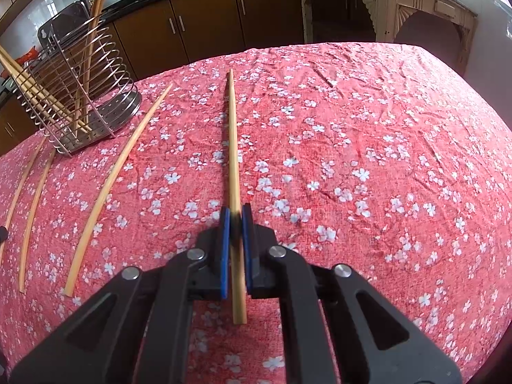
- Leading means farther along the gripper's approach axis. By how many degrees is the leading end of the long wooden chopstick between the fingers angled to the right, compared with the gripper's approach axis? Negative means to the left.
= -2
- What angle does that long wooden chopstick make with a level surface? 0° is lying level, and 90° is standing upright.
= 2 degrees
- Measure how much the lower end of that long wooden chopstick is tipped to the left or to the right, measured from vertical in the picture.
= 2 degrees right
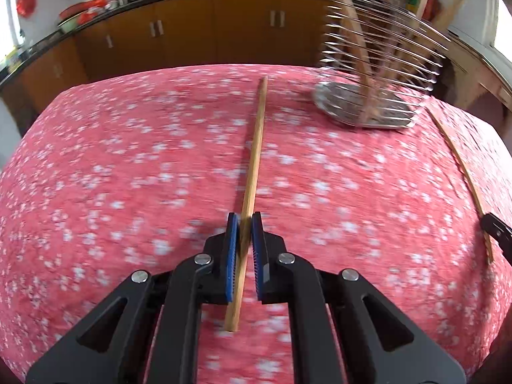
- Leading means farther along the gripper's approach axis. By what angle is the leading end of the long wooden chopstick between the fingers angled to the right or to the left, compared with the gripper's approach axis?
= 9 degrees right
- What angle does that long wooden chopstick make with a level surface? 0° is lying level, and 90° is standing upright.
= 0 degrees
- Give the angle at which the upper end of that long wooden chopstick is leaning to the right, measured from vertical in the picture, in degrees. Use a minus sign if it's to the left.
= 7
